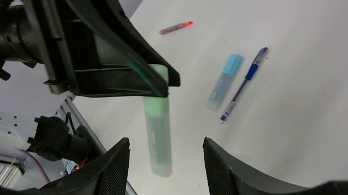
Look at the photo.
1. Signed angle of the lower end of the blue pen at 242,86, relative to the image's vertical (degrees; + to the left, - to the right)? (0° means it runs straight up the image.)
31
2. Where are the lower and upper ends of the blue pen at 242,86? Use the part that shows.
221,122 and 266,47
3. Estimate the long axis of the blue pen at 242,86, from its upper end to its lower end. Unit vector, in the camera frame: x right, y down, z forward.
[-0.51, 0.86, -0.07]
